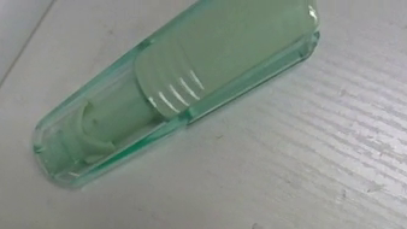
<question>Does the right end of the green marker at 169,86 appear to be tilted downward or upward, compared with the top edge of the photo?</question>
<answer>Up.</answer>
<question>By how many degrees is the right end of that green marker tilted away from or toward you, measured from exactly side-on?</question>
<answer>4 degrees toward.</answer>
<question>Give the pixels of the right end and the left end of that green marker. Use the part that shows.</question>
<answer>315,5 and 37,161</answer>
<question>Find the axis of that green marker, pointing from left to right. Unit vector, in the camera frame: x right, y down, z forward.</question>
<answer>[0.89, -0.45, -0.03]</answer>
